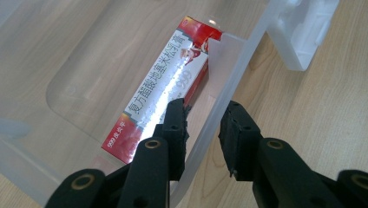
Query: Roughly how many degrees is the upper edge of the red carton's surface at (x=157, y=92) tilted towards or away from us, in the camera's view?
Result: Away from us by 16°.
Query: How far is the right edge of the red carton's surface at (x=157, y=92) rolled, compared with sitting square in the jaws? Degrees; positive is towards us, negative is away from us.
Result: 4
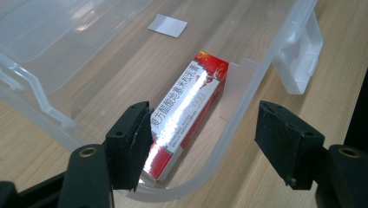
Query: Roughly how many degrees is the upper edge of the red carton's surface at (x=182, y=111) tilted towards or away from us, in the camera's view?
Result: Away from us by 23°.
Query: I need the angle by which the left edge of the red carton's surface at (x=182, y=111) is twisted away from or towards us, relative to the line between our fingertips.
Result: Away from us by 2°.
